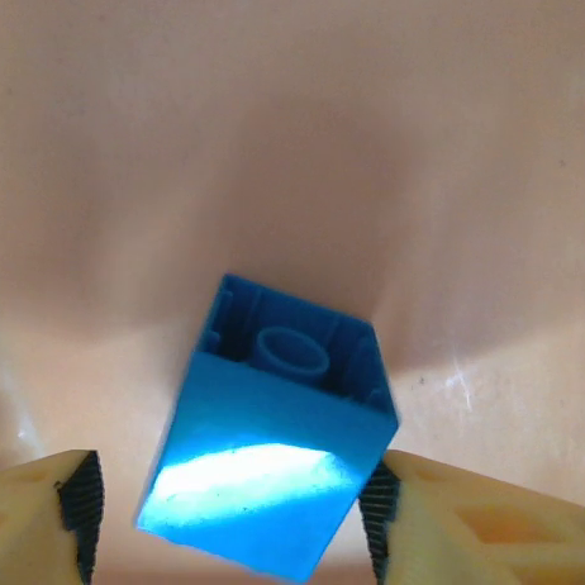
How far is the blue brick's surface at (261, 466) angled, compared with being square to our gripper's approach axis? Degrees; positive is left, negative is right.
8

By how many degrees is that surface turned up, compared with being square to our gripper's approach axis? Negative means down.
6

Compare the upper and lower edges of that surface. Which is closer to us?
upper

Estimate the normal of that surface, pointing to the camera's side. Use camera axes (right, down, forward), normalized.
x=-0.01, y=0.34, z=-0.94

